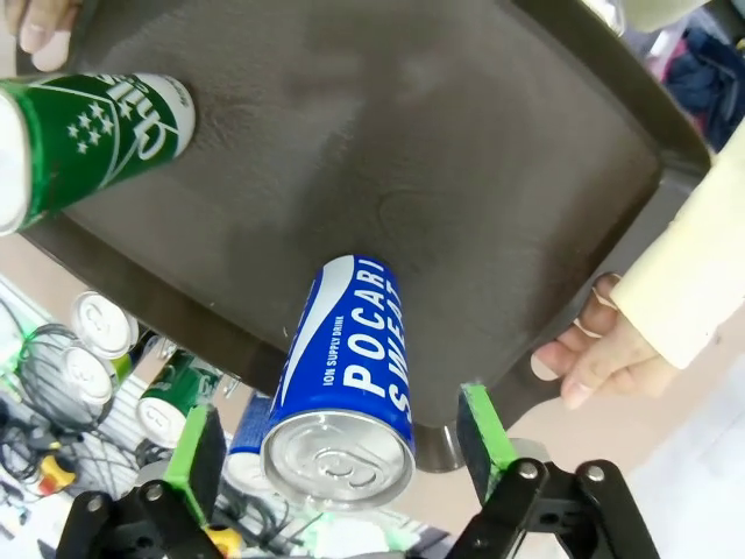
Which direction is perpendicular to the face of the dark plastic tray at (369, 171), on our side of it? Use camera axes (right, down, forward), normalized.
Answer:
(0.00, 0.41, -0.91)
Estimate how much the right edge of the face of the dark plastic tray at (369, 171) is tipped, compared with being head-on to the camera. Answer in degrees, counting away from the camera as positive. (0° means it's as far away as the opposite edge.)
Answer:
0
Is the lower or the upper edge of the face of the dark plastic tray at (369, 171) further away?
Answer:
Lower.
